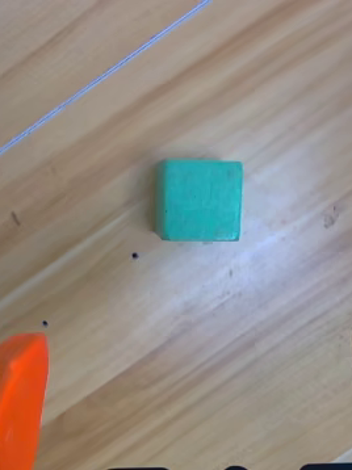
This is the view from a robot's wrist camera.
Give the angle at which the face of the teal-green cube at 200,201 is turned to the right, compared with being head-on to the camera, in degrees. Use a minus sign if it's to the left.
9
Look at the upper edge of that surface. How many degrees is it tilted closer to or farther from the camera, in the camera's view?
Closer to the camera by 2 deg
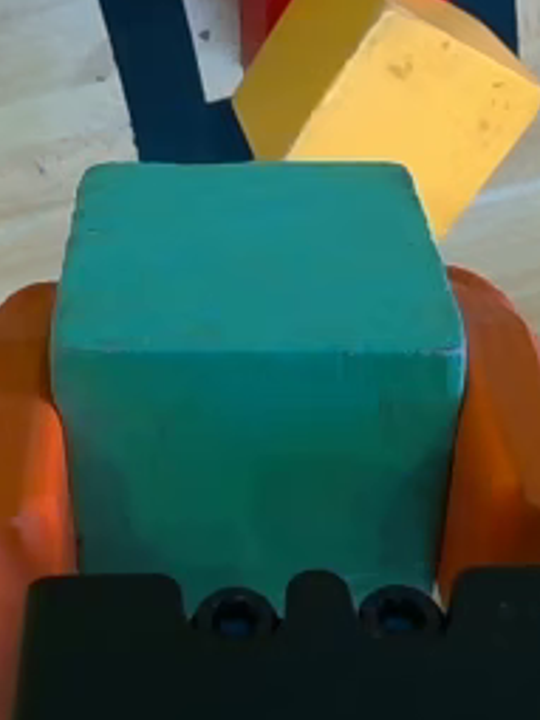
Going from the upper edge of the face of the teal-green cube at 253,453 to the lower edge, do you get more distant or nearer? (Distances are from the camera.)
More distant
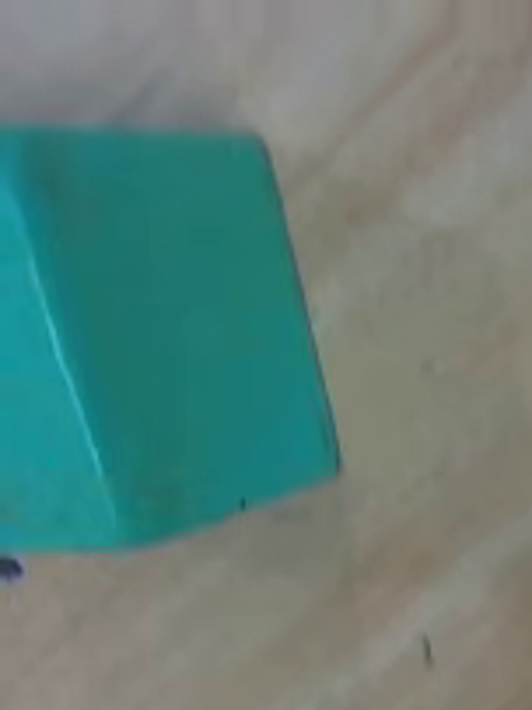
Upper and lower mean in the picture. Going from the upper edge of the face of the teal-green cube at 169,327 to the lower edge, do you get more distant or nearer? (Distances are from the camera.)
Nearer
